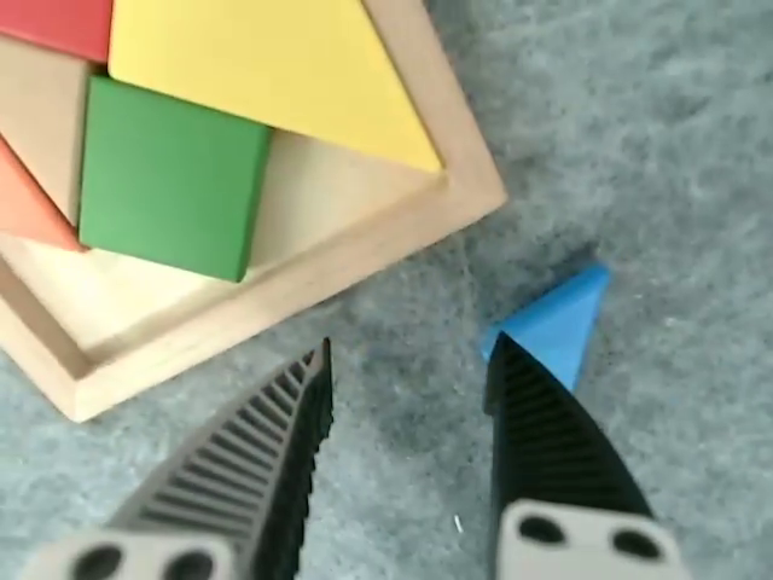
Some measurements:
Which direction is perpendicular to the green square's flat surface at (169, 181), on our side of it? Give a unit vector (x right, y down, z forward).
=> [-0.01, 0.36, -0.93]
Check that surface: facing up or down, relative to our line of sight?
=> Down.
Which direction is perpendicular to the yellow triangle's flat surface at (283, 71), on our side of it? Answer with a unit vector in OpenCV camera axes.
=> [0.01, 0.38, -0.92]
